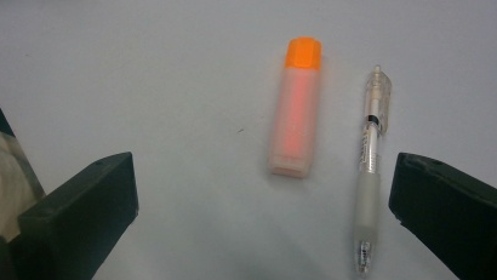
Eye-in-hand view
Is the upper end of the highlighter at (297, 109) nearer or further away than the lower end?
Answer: Further away
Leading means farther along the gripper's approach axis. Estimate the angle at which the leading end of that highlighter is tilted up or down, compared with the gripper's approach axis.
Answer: Up by 43°
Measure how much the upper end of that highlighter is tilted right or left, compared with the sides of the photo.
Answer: Right by 7°
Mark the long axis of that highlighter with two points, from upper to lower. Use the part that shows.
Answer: (306, 36) and (289, 176)
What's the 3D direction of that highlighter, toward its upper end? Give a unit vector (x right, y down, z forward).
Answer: (0.19, -0.84, 0.50)
